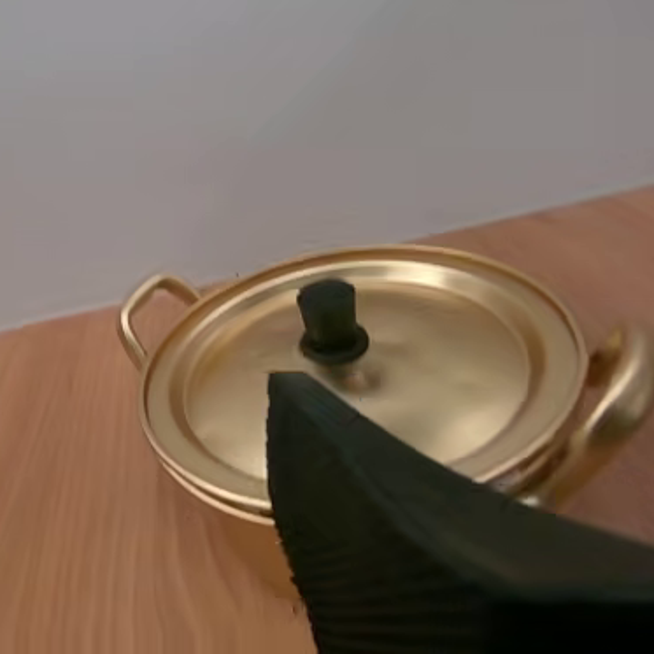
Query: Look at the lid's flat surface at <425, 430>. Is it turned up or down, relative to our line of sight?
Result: Up.
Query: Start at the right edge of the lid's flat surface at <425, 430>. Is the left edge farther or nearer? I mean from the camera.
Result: Farther.
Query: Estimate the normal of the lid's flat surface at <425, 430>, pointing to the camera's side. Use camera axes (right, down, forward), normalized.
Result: [-0.19, -0.82, -0.54]
